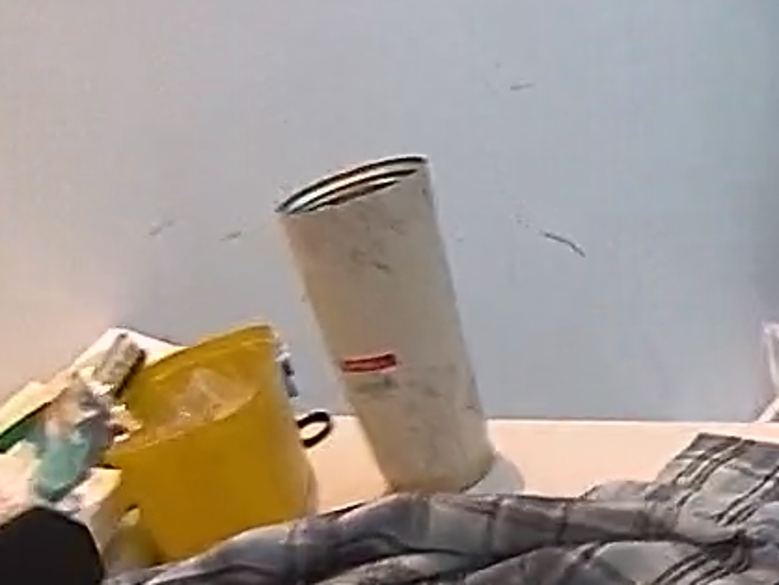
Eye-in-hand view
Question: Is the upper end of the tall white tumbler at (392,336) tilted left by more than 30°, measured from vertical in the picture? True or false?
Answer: False

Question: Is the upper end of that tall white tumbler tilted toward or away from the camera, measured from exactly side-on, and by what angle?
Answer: Toward the camera by 19°

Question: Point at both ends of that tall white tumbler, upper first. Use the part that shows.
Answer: (346,169) and (449,500)

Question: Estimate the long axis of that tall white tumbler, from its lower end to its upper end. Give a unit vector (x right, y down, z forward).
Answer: x=-0.29, y=-0.91, z=-0.29

